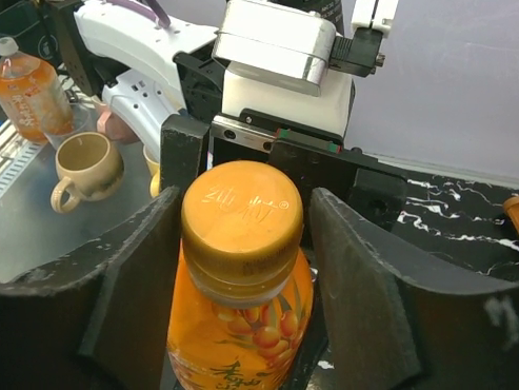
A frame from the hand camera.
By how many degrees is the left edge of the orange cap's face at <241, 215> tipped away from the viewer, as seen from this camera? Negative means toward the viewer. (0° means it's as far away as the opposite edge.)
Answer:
2
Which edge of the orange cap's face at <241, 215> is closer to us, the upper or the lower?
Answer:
The lower edge.
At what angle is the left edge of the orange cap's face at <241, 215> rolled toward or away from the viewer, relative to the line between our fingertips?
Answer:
0°.
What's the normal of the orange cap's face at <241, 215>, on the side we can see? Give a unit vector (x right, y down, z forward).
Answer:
(0.01, -0.59, -0.81)
